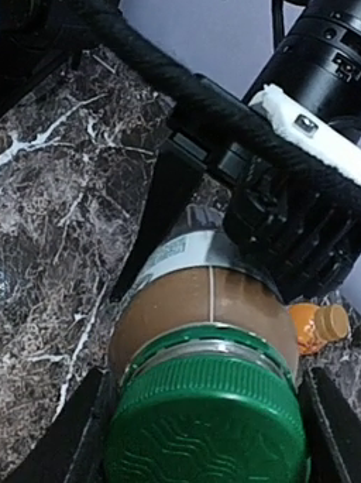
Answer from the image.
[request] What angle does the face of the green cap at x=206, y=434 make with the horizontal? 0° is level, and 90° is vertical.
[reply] 56°.
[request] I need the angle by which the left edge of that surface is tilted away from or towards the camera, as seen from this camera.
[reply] Away by 3°.
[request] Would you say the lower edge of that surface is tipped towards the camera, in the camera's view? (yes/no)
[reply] No.
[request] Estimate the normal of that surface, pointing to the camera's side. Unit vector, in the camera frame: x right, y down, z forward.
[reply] [-0.10, 0.17, -0.98]
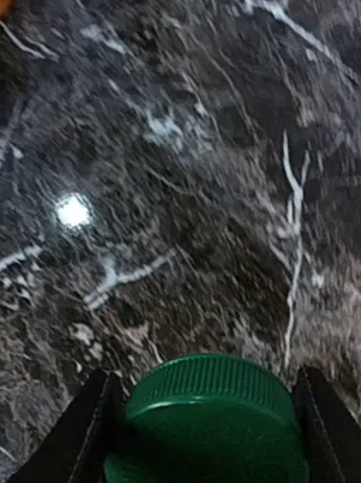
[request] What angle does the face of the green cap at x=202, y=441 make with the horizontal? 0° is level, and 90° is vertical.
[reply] 36°.
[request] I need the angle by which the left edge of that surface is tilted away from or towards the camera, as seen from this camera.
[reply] Away by 5°.
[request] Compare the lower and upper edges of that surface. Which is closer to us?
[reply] Upper.
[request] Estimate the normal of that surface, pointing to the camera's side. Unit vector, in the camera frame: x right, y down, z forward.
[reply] [-0.11, 0.31, -0.94]
